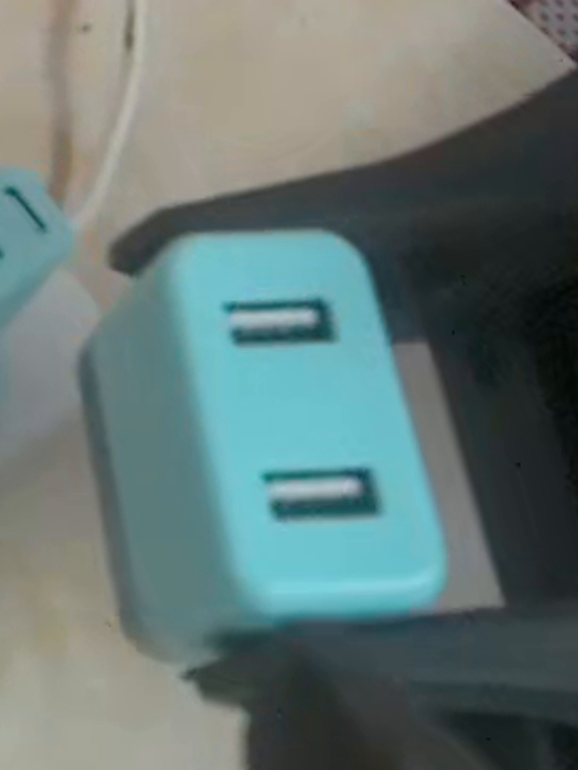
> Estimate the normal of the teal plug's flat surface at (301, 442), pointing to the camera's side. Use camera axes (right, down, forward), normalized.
[0.34, -0.29, -0.89]
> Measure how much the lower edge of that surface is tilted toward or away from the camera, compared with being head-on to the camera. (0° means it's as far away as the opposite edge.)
Toward by 16°.
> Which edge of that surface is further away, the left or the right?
Right.
